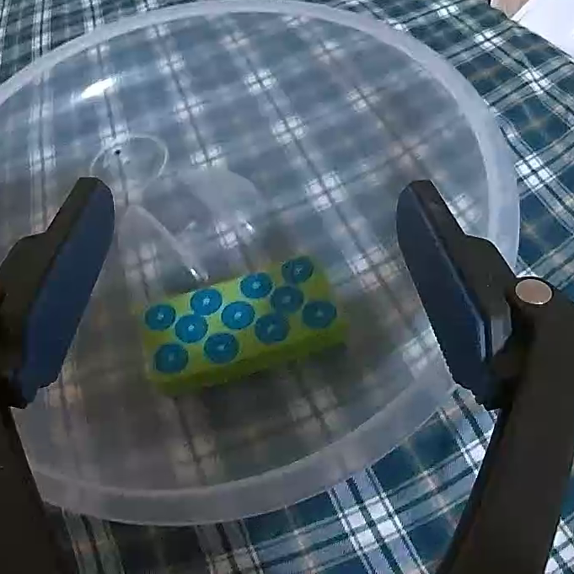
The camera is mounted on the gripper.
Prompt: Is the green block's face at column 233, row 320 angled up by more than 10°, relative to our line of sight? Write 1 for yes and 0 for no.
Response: 1

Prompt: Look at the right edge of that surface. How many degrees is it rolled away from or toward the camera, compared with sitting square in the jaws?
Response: 10° toward the camera.

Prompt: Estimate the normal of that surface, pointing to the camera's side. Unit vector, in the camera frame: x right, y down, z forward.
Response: [-0.11, -0.46, -0.88]

